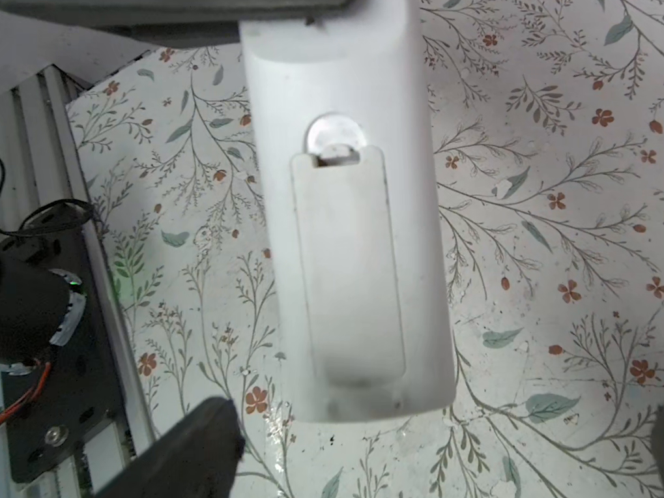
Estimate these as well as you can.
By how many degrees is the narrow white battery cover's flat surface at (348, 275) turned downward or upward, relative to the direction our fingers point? 22° up
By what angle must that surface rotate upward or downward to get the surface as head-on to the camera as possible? Turn it 17° up
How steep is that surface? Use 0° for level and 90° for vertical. 36°
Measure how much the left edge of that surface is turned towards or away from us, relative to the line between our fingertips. 4° away
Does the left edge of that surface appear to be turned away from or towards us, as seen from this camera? Away
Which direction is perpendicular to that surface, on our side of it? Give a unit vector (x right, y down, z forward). x=-0.31, y=0.23, z=-0.92
